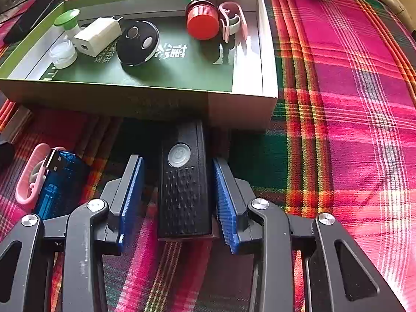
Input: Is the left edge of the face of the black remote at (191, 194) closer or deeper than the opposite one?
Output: deeper
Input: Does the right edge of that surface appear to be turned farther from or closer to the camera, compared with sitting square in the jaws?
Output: closer
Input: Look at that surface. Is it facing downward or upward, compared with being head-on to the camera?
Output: up
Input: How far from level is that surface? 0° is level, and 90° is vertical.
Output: 7°
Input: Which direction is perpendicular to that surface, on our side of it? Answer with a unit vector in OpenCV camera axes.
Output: (-0.16, -0.41, -0.90)
